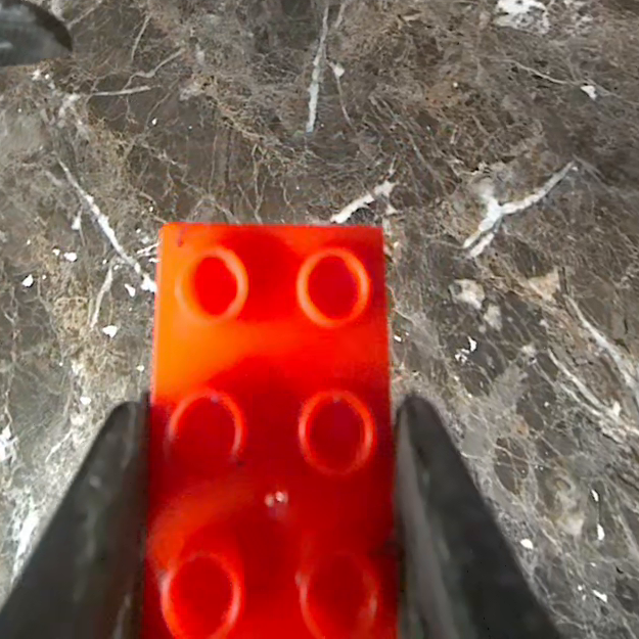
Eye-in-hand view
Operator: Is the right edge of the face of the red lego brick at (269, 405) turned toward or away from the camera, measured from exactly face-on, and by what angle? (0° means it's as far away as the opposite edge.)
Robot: 0°.
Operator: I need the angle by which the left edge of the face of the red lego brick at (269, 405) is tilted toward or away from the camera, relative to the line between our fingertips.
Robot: 1° away from the camera.
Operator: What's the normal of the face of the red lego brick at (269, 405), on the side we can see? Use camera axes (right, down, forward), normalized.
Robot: (0.06, -0.02, -1.00)
